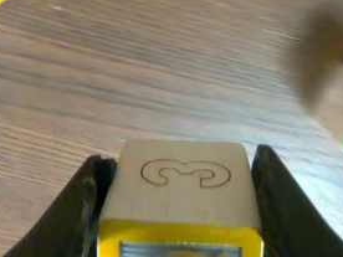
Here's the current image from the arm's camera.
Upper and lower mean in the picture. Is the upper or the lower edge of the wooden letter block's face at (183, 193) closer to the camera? The lower edge
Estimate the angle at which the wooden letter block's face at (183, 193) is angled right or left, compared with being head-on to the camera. 2° right
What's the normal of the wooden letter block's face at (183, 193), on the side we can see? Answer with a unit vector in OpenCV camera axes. x=0.01, y=-0.83, z=-0.56
